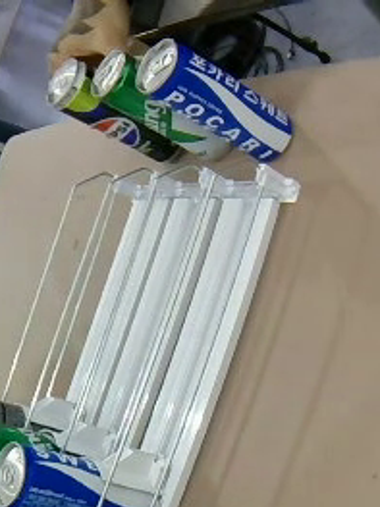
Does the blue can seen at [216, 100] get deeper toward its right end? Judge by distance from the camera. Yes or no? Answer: yes
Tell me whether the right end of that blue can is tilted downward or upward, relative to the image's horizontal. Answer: downward
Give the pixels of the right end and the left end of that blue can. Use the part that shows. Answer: [287, 145] and [143, 59]
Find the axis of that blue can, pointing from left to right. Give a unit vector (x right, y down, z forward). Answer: [0.76, 0.35, 0.55]
